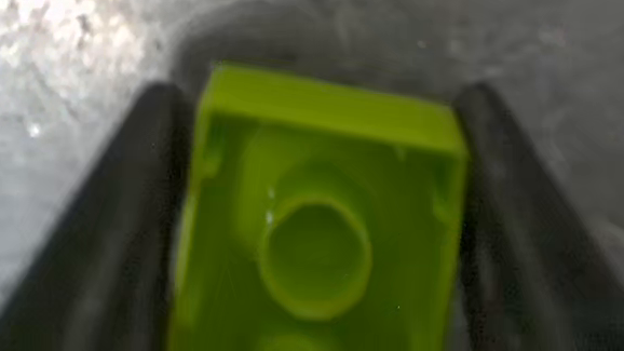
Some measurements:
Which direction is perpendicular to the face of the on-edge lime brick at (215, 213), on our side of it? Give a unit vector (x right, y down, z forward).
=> [0.02, 0.43, -0.90]
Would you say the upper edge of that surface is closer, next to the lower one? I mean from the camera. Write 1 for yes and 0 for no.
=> 1
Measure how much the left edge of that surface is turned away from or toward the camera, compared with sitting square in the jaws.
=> 1 degree toward the camera
